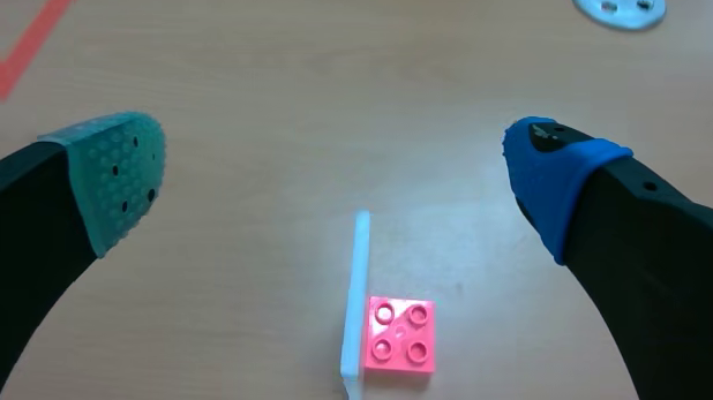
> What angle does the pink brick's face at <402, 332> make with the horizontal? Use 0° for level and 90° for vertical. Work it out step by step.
Normal (right, down, forward): (0.07, -0.40, -0.92)
Up: (-0.01, -0.45, -0.89)
Result: 6 deg
